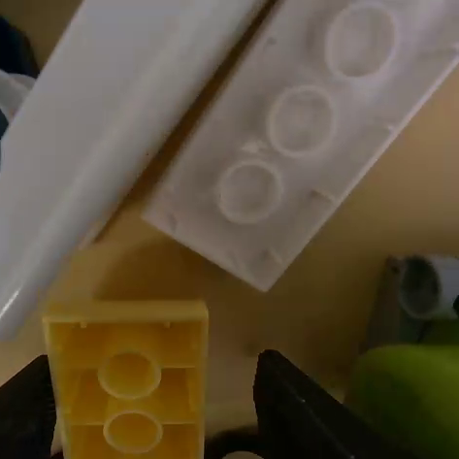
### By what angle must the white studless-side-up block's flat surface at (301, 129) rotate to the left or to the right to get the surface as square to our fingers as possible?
turn it right by 2°

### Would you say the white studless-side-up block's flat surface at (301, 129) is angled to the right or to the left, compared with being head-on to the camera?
right

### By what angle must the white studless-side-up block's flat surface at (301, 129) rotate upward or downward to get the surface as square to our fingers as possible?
turn it down by 7°

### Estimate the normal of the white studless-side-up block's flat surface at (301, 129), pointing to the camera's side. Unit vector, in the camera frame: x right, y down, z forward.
[0.14, 0.31, -0.94]

